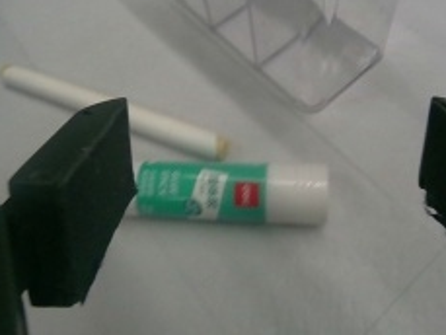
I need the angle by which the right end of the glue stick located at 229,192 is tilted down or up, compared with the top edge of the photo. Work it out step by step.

Ends: right 328,198; left 131,186
Result: 3 deg down

